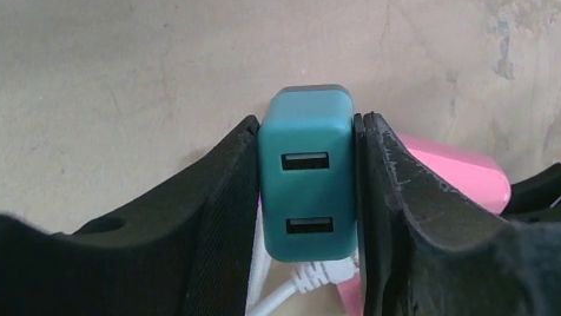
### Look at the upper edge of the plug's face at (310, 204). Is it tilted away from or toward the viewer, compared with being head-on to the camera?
Toward

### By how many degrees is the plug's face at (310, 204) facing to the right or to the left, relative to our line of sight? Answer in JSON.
{"direction": "left", "degrees": 2}

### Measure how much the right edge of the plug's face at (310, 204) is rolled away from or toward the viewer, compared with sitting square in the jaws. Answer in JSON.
{"direction": "away", "degrees": 1}

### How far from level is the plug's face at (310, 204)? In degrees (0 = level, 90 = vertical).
41°

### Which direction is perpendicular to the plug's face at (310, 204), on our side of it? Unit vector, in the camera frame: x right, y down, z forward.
x=-0.09, y=0.46, z=-0.88

